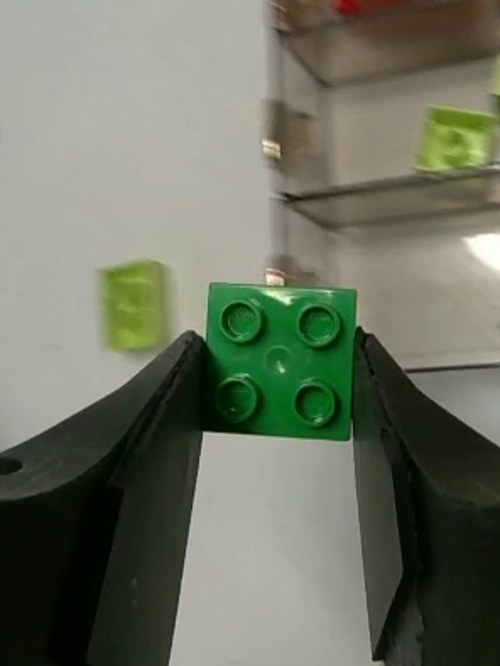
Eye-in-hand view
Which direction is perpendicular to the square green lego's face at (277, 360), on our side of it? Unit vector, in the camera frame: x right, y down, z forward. (-0.19, 0.07, -0.98)
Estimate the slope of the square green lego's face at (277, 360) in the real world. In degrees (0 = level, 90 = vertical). 17°
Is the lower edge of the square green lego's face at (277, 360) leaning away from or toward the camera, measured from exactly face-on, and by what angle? Away from the camera by 6°
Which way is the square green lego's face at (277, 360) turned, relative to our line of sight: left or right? Left
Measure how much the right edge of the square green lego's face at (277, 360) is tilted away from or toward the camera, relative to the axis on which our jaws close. Toward the camera by 6°
